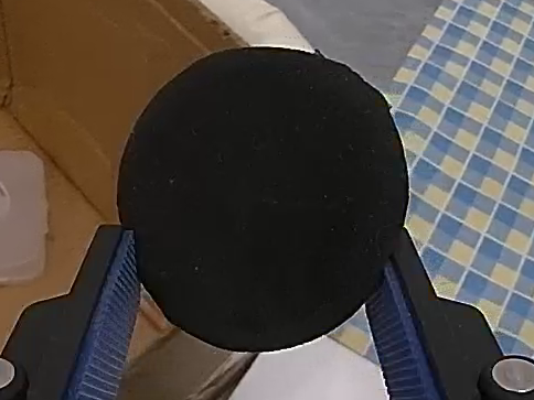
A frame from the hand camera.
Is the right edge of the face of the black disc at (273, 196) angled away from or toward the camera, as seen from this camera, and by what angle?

Toward the camera by 5 degrees.

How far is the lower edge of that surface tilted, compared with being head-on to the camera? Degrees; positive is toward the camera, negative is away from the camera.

-8

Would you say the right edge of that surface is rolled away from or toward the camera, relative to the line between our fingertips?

Toward the camera.

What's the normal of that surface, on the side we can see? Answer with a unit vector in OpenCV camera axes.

x=-0.10, y=0.14, z=-0.99

